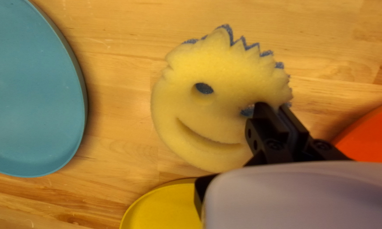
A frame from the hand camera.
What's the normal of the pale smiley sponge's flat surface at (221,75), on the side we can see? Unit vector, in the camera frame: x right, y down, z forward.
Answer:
x=-0.19, y=0.50, z=-0.85
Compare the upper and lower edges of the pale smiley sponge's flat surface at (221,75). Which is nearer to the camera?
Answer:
the upper edge
